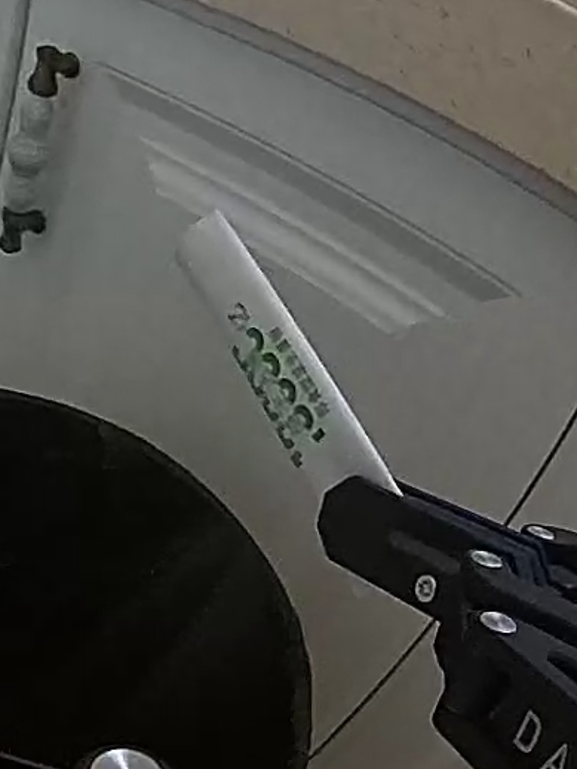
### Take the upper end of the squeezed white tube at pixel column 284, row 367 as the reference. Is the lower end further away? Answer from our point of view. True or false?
False

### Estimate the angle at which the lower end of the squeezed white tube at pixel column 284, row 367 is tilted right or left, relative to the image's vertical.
32 deg right

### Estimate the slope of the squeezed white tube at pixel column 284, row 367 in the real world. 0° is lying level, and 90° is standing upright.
17 deg

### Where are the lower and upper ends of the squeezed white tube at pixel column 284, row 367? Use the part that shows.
column 369, row 512 and column 189, row 228

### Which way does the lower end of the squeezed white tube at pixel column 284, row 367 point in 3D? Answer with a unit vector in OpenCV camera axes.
(0.55, 0.80, -0.25)

